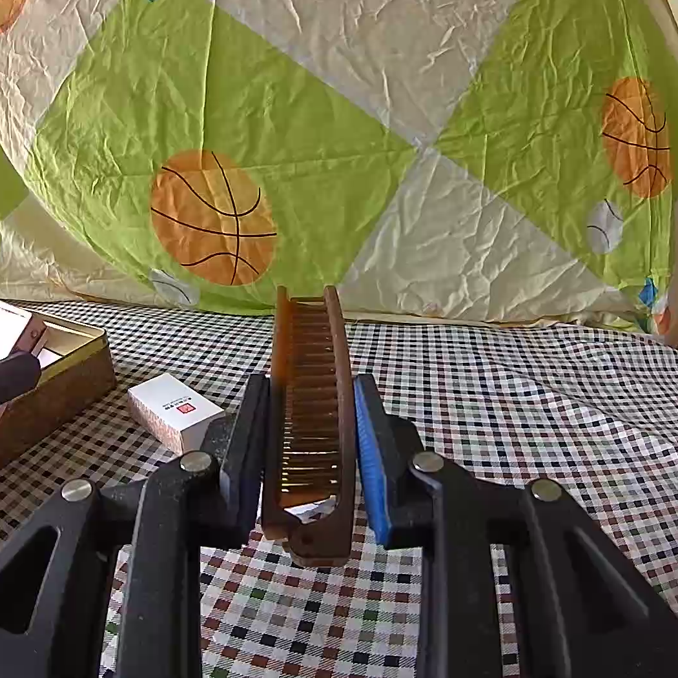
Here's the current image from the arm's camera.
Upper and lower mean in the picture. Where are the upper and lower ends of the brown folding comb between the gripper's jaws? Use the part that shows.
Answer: [307, 285] and [314, 567]
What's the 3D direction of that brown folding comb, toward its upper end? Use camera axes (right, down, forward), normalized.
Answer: (-0.07, -0.78, 0.62)
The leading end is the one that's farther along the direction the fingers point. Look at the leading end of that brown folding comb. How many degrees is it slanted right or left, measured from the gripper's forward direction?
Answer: Left by 1°
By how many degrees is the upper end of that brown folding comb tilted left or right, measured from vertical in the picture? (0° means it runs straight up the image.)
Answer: Left by 1°
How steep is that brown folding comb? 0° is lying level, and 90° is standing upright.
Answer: 26°
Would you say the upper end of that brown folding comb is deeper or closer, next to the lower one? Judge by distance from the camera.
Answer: Deeper
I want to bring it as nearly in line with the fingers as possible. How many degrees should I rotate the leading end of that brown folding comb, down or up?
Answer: Turn it down by 28°
